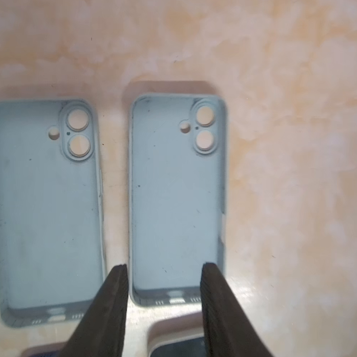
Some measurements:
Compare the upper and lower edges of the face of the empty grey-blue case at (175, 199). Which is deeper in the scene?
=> lower
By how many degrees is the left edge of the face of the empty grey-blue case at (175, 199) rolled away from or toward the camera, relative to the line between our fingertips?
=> 6 degrees toward
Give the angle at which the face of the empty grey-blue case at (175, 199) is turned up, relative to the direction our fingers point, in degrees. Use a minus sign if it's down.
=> 24
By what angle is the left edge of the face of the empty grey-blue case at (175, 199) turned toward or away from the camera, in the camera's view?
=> 10 degrees toward
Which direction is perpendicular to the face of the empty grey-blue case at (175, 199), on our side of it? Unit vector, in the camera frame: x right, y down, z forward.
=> (0.17, 0.18, -0.97)
